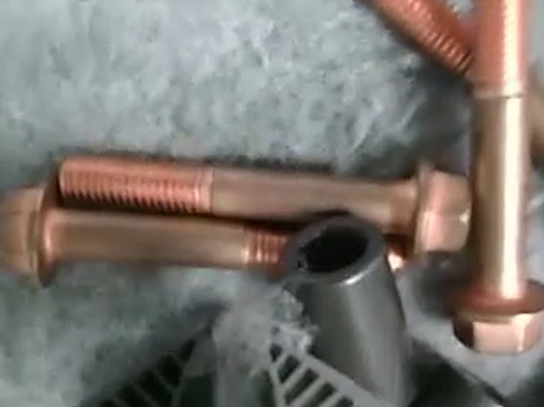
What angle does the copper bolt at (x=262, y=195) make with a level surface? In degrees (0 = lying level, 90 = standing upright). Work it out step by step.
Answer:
Ends: right (x=469, y=215); left (x=58, y=175)
Axis, left to right (right, down, forward): (0.99, 0.10, -0.07)
Up: (-0.02, 0.05, -1.00)
Result: 3 deg.
